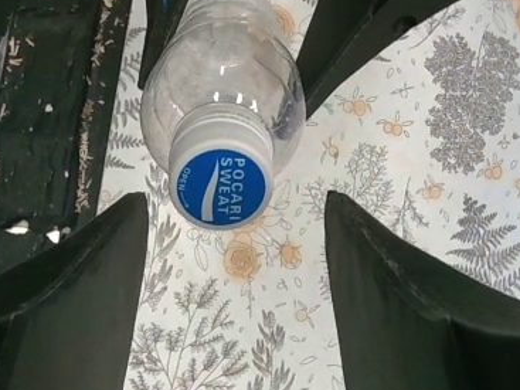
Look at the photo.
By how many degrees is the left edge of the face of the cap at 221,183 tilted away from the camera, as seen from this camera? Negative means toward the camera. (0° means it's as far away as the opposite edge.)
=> -2
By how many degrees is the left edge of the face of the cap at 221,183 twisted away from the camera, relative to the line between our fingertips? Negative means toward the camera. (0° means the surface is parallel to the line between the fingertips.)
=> -4
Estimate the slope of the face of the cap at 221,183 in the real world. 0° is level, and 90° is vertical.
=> 29 degrees
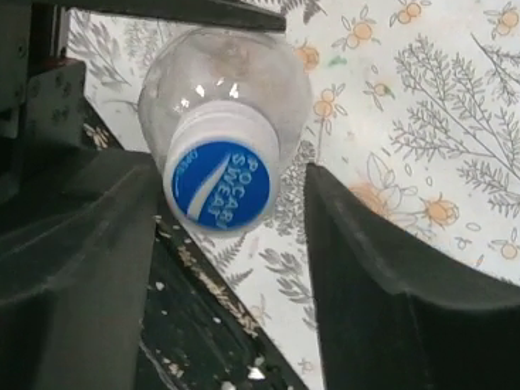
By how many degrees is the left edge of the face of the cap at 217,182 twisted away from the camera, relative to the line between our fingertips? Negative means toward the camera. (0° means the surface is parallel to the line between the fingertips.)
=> 4
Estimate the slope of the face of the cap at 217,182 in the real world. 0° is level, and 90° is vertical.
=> 22 degrees
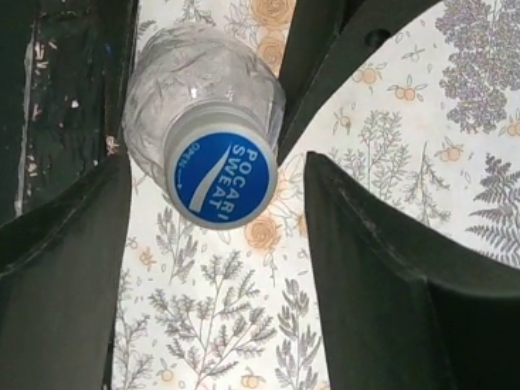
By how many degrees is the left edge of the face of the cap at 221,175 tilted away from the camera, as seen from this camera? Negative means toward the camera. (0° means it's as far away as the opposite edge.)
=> -5
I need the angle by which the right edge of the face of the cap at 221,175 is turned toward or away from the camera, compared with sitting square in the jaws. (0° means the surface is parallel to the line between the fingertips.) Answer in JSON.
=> {"direction": "away", "degrees": 5}
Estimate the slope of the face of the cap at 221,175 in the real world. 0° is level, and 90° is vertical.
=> 13 degrees
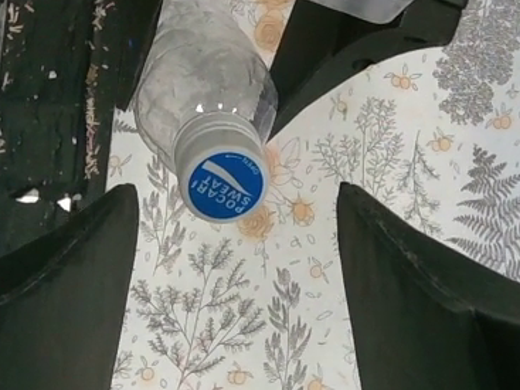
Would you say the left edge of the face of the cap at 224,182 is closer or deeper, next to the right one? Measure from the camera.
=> Closer
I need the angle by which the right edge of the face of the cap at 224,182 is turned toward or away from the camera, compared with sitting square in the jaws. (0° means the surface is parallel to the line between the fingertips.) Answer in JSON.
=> {"direction": "away", "degrees": 11}
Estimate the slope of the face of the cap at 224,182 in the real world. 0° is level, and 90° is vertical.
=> 26 degrees
